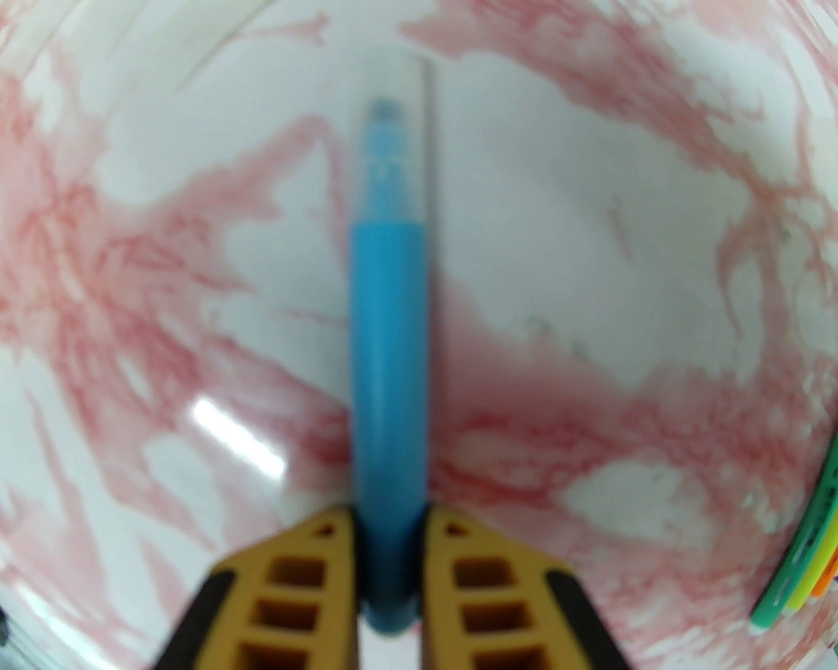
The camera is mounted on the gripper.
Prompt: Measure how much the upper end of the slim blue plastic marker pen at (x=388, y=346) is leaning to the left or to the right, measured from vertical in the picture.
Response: 0 deg

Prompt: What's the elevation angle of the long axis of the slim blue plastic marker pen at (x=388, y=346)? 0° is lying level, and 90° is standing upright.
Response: 7 deg

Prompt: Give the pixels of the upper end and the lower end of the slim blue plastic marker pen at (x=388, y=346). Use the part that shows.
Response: (x=390, y=53) and (x=387, y=633)

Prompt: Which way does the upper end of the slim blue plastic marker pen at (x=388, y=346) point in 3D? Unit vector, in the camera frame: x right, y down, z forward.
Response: [0.00, -1.00, 0.01]

